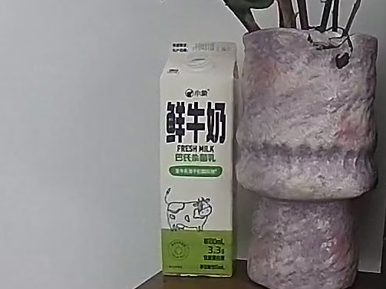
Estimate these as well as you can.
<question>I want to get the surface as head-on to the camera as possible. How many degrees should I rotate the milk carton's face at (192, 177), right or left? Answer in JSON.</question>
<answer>{"turn": "right", "degrees": 11}</answer>
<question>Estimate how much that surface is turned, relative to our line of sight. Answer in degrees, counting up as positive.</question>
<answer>-8</answer>
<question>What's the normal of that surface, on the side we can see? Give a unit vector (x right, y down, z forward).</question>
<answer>[-0.18, 0.08, -0.98]</answer>
